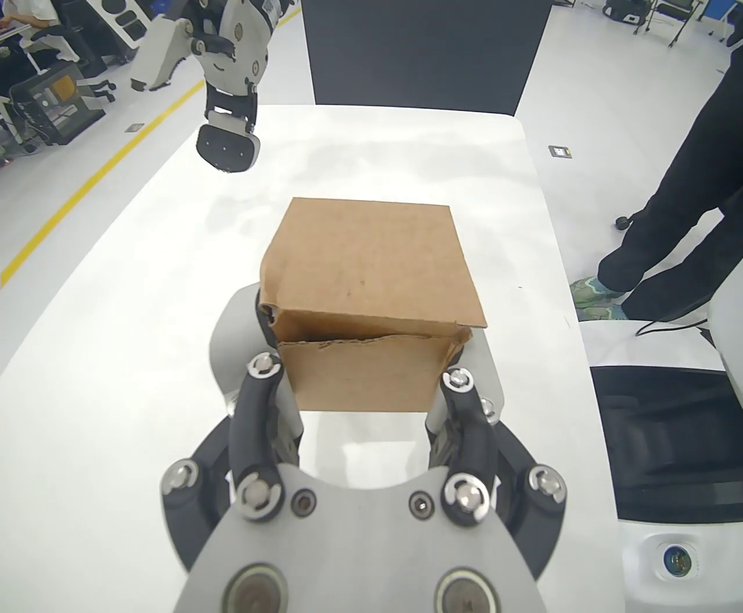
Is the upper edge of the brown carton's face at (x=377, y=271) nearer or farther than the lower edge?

Farther.

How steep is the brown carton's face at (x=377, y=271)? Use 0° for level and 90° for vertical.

10°.

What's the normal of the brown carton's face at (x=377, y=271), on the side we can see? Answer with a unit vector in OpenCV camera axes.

(0.05, -0.67, -0.74)

